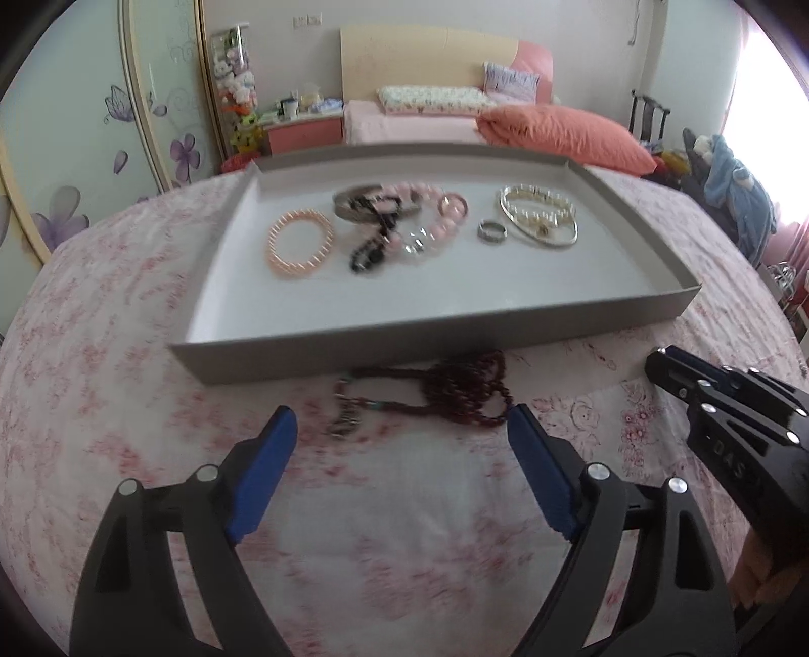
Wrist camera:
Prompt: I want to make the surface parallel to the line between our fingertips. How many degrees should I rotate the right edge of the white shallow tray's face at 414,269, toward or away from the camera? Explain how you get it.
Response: Normal (right, down, forward): (0.03, -0.59, -0.81)
Line between the fingertips: (1.00, 0.01, 0.02)
Result: Turn it toward the camera by 1°

